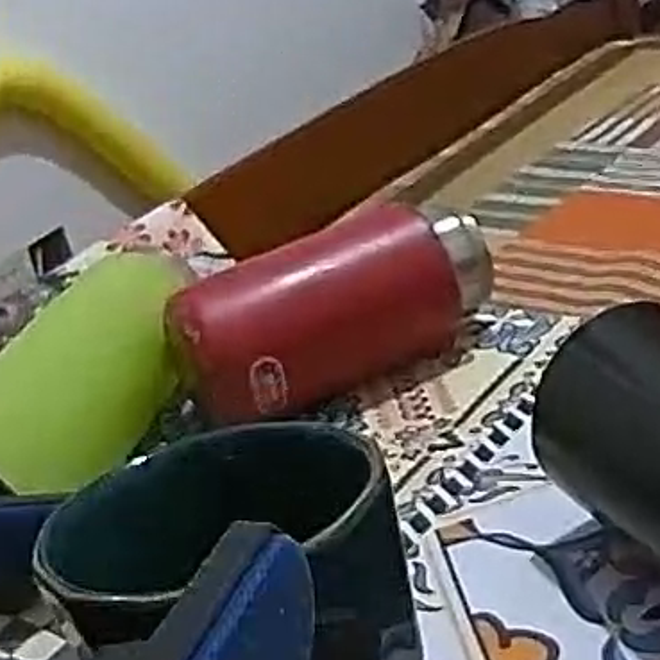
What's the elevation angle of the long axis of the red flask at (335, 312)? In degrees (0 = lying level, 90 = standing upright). 2 degrees
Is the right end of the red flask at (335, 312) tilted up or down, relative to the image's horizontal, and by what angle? Up by 24 degrees
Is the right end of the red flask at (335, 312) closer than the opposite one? No
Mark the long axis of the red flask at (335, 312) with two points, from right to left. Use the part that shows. (486, 246) and (187, 378)
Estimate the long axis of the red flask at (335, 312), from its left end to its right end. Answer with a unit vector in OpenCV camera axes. x=0.88, y=-0.39, z=0.29
